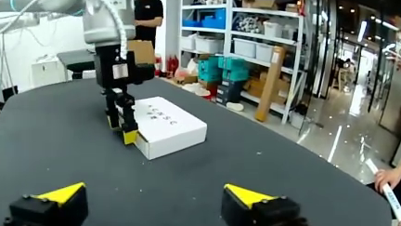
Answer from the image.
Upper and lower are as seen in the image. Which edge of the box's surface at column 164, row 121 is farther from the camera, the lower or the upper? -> Upper
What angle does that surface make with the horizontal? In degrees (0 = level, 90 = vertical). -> 0°
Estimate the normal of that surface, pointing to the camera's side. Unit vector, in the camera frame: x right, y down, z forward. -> [0.11, -0.91, -0.39]
